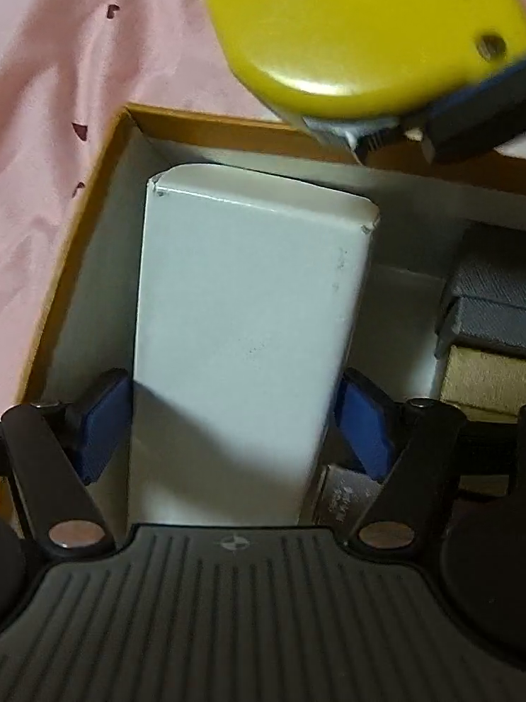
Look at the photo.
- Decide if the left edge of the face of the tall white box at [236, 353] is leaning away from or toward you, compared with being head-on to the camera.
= Away from me.
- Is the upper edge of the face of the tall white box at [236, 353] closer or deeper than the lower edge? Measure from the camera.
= Closer.
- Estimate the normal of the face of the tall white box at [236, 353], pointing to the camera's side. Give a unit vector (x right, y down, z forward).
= (-0.23, 0.38, -0.89)
